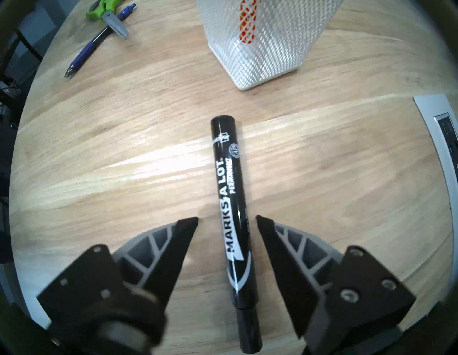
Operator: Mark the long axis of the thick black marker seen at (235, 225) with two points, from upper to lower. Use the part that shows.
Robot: (221, 115) and (251, 353)
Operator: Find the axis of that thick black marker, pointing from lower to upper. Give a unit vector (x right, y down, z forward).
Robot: (-0.12, -0.97, 0.20)
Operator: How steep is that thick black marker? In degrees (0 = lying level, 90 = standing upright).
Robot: 1°
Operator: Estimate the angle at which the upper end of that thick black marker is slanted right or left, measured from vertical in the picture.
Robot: left by 7°
